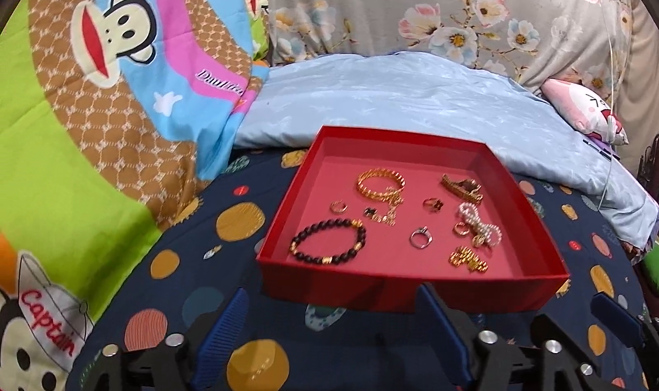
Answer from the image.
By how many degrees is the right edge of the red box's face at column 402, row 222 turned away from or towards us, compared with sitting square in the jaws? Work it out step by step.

Normal (right, down, forward): (-0.02, -0.80, -0.60)
Line between the fingertips: (1.00, 0.01, 0.01)
Result: 2 degrees towards us

